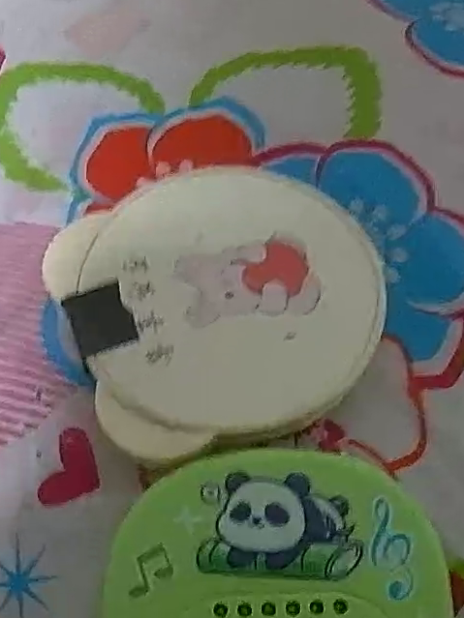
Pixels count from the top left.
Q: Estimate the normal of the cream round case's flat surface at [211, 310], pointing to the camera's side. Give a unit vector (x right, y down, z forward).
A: [0.03, -0.49, -0.87]
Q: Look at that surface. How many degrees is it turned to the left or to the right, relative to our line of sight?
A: 0°
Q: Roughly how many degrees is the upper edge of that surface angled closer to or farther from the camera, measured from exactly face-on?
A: farther by 29°
